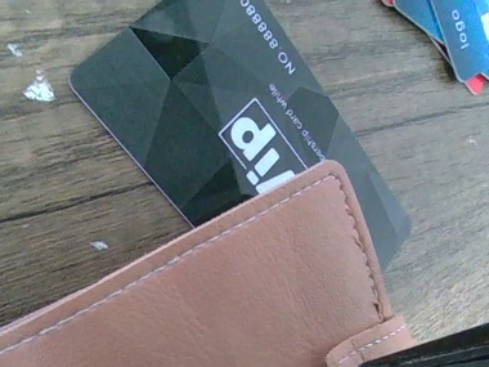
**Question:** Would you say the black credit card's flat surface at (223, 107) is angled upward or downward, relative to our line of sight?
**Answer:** Up

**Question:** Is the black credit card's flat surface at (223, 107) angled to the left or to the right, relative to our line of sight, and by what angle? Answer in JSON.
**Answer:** {"direction": "right", "degrees": 32}

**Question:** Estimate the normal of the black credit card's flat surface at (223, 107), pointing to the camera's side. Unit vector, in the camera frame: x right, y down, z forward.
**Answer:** [0.53, -0.23, -0.81]

